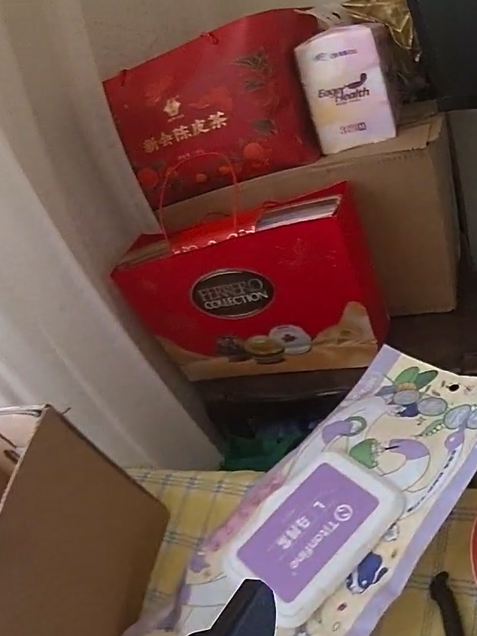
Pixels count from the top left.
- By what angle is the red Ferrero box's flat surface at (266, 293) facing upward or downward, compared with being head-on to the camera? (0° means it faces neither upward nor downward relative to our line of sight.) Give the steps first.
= Normal (right, down, forward): [-0.29, 0.68, -0.68]
Result: 41 degrees downward.
